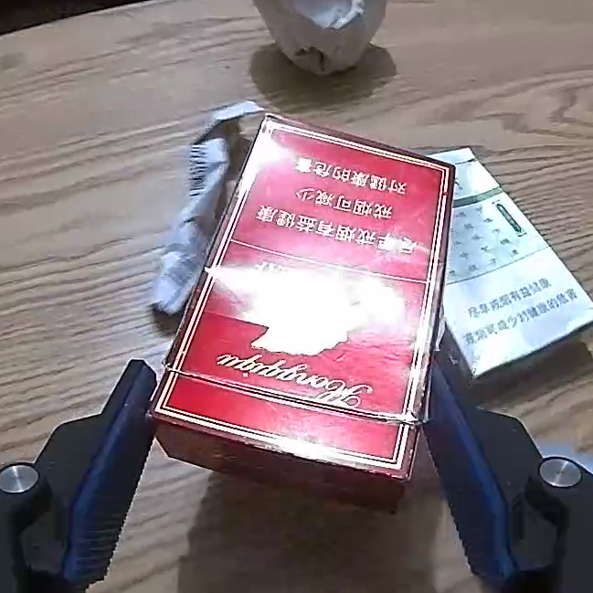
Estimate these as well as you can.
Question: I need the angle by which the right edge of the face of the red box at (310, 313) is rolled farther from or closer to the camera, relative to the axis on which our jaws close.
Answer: 0 degrees

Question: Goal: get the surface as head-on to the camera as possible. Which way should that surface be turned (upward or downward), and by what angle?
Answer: Turn it down by 25 degrees

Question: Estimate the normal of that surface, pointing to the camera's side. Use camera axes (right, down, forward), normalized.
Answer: x=0.04, y=-0.44, z=-0.90

